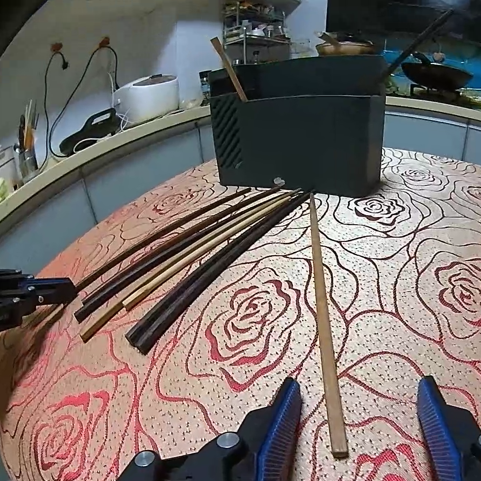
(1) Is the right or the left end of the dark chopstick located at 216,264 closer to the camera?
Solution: left
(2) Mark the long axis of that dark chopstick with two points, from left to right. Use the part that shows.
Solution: 132,346 and 310,193
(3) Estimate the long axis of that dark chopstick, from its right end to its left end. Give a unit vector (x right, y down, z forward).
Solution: (-0.61, 0.46, -0.65)
